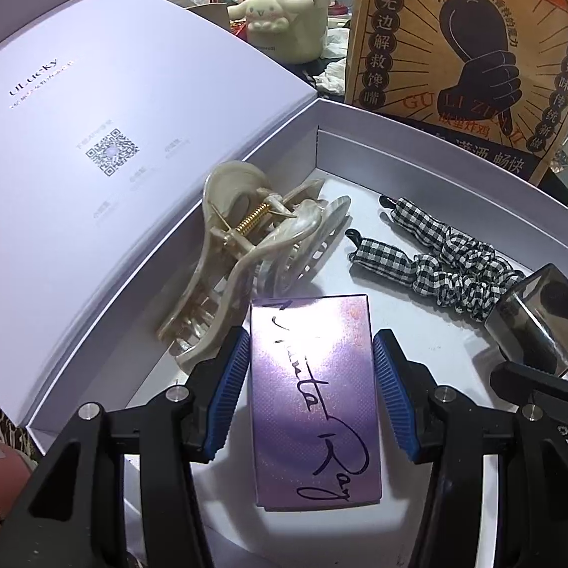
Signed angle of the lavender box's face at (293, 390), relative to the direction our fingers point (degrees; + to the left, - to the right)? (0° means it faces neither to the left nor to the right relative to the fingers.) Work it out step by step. Normal (right, down, forward): (-0.13, -0.31, -0.94)
Fingers: (0.06, -0.35, 0.93)
Result: 5
